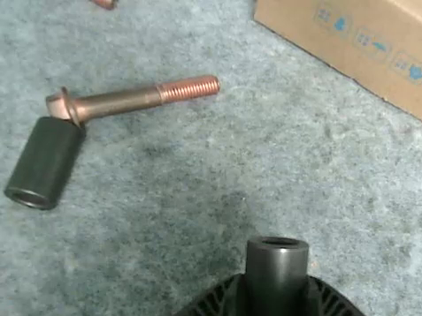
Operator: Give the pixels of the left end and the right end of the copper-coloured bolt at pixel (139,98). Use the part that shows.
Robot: (50,116) and (219,83)
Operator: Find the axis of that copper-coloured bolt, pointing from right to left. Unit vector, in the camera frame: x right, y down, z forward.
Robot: [-0.91, 0.27, -0.32]
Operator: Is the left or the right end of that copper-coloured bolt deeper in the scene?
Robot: The right end.
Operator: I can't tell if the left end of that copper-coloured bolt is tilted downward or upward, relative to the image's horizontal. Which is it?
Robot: Down.
